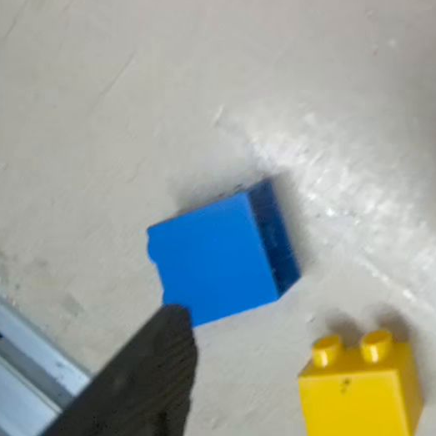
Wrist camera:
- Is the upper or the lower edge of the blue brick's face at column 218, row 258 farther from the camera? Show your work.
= Normal (right, down, forward): [-0.55, 0.23, -0.80]
Result: The lower edge.
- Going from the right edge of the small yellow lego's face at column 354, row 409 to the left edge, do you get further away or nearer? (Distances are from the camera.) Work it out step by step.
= Normal (right, down, forward): [-0.53, 0.25, -0.81]
Result: Further away.
